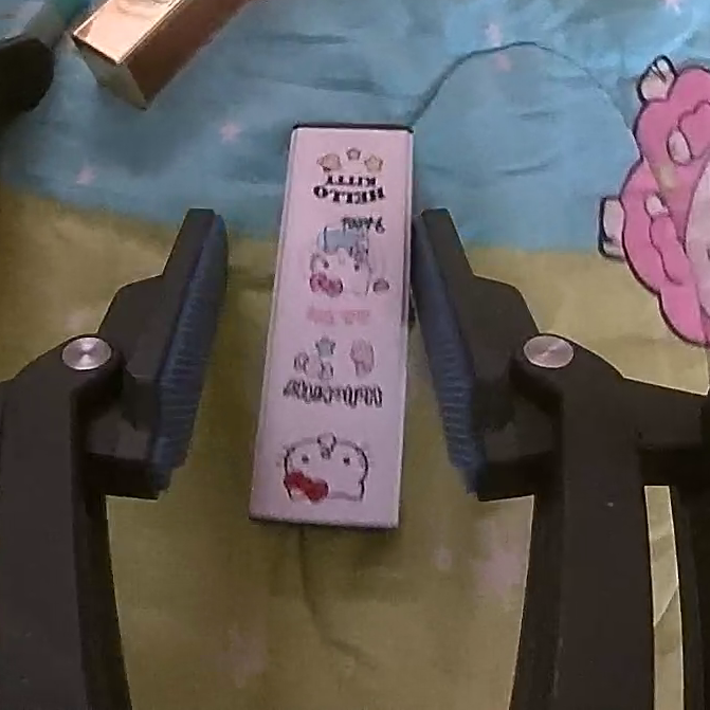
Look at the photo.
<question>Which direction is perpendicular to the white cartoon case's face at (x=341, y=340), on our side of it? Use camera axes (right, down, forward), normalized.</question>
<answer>[-0.02, -0.16, -0.99]</answer>
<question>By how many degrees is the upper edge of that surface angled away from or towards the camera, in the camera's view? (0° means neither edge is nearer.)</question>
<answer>away by 11°</answer>
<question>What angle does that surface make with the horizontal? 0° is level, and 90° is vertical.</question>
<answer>2°</answer>
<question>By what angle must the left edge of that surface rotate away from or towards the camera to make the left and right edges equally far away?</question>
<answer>turn it towards the camera by 2°</answer>
